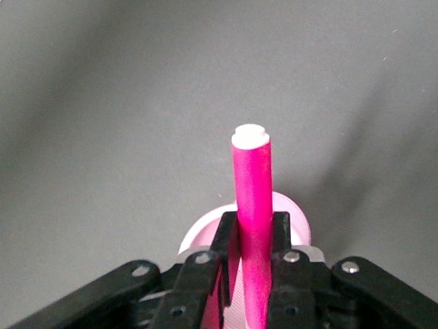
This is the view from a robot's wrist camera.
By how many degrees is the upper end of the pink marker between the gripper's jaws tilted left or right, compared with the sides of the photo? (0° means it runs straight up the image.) 2 degrees left
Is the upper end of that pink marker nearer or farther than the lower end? nearer
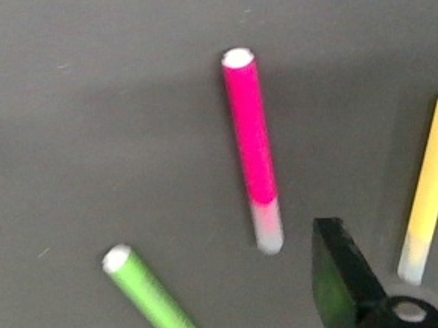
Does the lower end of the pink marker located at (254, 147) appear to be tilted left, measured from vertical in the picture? no
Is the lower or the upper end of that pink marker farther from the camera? the lower end
